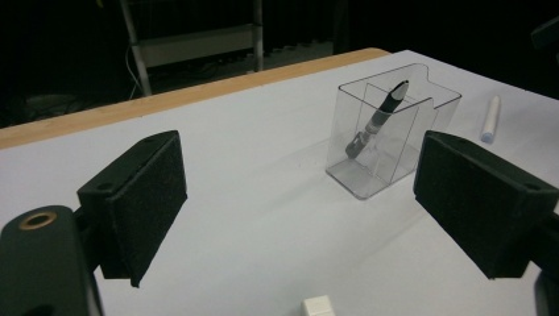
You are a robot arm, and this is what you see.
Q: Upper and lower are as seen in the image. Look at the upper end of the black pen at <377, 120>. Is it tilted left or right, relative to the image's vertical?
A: Right.
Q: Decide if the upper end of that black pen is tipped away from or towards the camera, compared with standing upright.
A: Towards.
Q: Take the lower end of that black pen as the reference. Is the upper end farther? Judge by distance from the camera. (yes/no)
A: No.
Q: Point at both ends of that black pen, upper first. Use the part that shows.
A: <408, 81> and <348, 156>
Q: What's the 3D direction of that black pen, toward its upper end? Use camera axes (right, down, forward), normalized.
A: x=0.23, y=-0.53, z=-0.82
